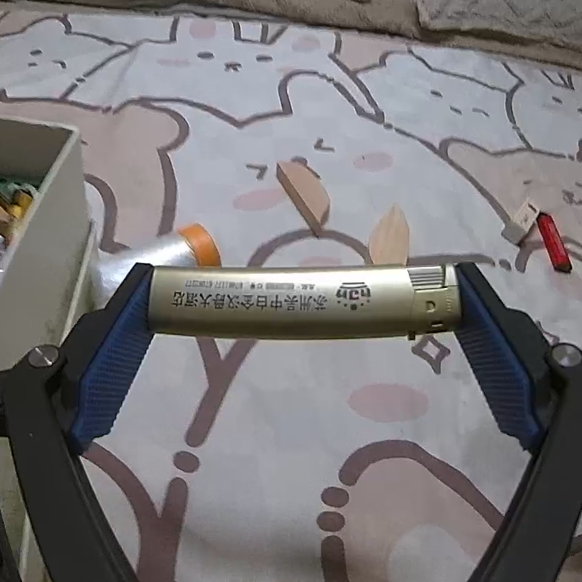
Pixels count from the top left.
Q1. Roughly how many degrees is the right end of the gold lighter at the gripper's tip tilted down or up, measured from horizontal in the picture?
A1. 0°

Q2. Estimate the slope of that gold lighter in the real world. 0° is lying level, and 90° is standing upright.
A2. 9°

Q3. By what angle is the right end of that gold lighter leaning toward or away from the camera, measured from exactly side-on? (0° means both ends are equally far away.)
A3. 3° toward

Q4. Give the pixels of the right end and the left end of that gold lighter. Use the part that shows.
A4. (460, 299) and (148, 299)

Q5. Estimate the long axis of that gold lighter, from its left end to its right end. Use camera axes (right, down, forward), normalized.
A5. (1.00, 0.00, -0.07)

